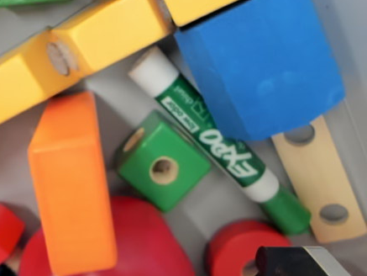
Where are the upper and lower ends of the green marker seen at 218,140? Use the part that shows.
140,58 and 304,232
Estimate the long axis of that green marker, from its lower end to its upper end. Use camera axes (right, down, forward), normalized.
[-0.65, -0.69, -0.32]
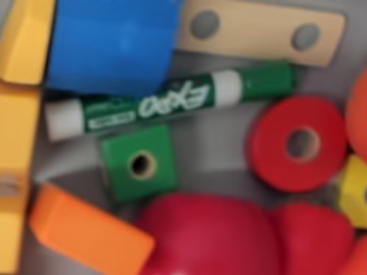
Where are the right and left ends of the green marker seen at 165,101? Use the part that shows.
293,74 and 47,126
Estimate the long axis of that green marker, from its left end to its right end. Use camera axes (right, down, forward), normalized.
[0.96, -0.16, 0.24]
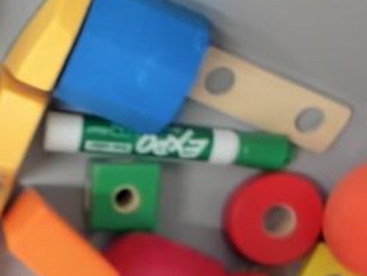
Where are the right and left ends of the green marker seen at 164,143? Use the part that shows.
293,154 and 45,133
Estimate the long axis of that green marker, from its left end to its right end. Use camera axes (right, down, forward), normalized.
[0.96, 0.12, 0.27]
